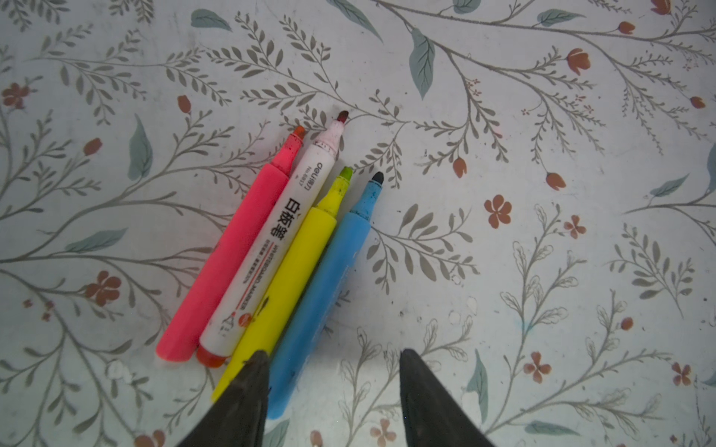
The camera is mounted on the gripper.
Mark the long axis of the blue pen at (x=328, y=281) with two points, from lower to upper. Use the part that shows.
(x=262, y=413) and (x=382, y=173)
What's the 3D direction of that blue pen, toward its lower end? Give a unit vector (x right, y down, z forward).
[-0.46, 0.87, -0.17]
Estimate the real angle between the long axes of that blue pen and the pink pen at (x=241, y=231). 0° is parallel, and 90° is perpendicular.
1°
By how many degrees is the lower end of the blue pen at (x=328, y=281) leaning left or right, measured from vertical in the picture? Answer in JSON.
{"direction": "left", "degrees": 27}
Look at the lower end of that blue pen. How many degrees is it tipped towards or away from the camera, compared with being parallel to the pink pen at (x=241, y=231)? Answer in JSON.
{"direction": "away", "degrees": 1}
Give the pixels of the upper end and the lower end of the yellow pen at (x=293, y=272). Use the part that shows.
(x=351, y=169) and (x=219, y=405)
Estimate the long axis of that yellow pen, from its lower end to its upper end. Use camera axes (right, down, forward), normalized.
[0.48, -0.86, 0.17]
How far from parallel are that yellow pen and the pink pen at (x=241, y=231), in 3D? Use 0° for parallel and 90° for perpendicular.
1°
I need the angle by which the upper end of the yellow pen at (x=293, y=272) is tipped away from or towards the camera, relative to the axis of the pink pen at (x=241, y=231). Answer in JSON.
{"direction": "towards", "degrees": 1}
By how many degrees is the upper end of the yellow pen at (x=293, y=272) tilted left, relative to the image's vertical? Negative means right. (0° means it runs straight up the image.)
-29
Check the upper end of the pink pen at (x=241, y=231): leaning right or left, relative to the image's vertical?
Right
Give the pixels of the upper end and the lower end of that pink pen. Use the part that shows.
(x=302, y=127) and (x=165, y=360)
